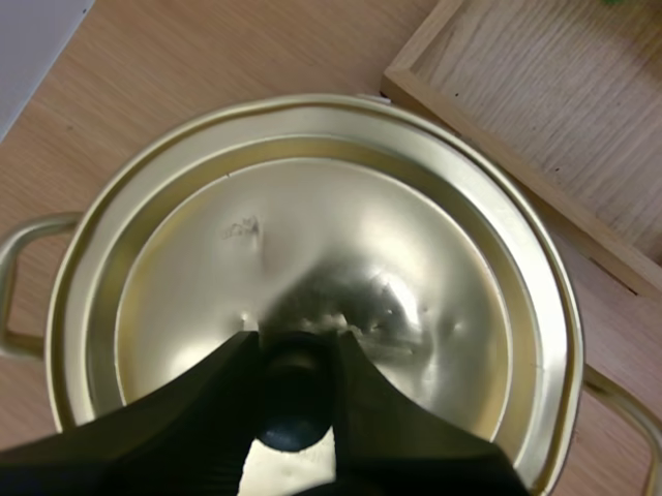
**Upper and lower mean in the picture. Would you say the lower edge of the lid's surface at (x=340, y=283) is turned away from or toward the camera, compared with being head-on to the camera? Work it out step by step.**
Normal (right, down, forward): x=-0.07, y=0.07, z=-0.99
Result: away

